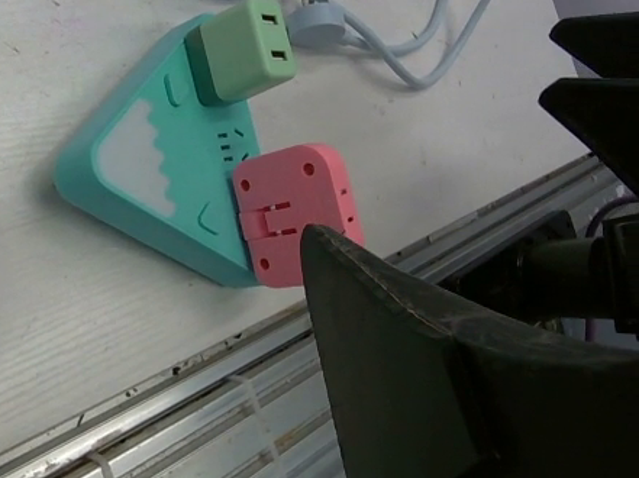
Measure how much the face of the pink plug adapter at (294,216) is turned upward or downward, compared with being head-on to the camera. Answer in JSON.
{"direction": "down", "degrees": 10}

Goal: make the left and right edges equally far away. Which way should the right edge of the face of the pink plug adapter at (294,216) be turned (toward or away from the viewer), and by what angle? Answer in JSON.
{"turn": "away", "degrees": 30}

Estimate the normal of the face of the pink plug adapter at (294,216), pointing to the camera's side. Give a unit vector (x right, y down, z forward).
[-0.46, 0.18, -0.87]

